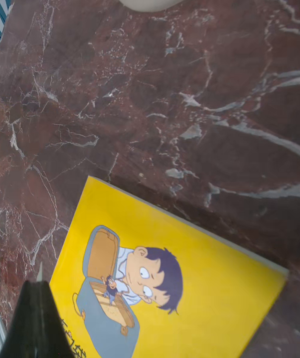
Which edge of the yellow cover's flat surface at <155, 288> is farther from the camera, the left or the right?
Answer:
left
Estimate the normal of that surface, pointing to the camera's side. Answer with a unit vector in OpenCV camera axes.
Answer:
[-0.46, -0.16, -0.87]
